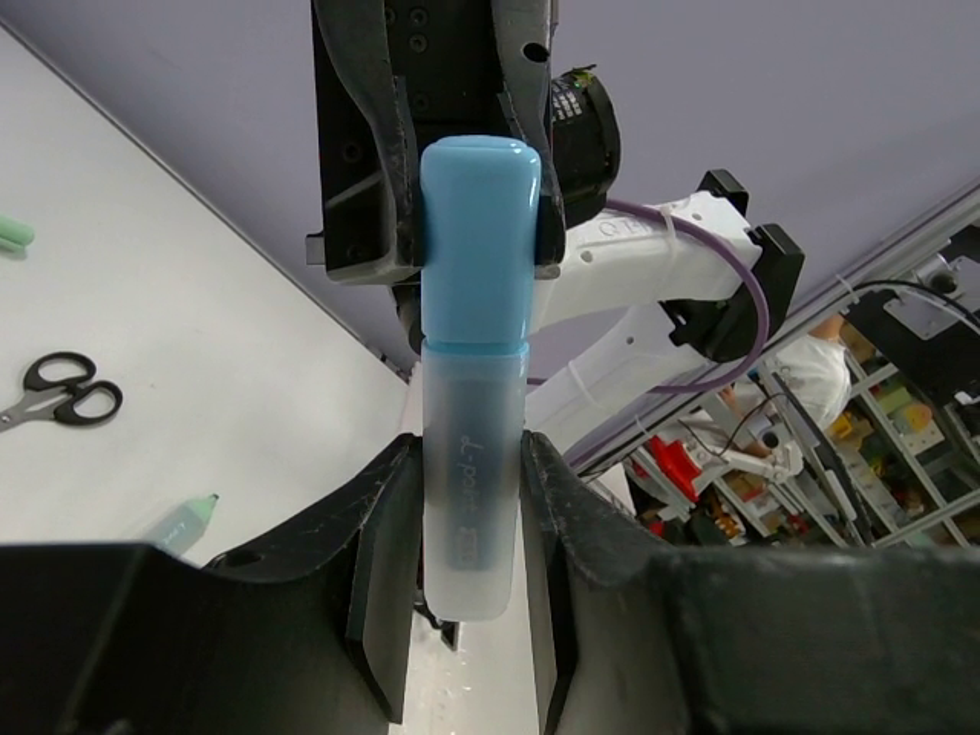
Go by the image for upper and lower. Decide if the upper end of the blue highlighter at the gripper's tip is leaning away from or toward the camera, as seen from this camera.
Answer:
toward the camera
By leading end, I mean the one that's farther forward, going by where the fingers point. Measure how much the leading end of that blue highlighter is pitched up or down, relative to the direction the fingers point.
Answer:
up by 66°
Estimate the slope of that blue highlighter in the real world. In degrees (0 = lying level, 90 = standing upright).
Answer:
44°
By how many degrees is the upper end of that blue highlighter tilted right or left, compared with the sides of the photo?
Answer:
right by 2°
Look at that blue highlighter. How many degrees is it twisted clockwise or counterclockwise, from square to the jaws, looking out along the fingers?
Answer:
clockwise by 3°
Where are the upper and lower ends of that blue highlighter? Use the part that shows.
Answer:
(483,136) and (468,621)
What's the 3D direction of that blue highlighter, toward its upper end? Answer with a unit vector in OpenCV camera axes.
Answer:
[0.04, -0.90, -0.44]
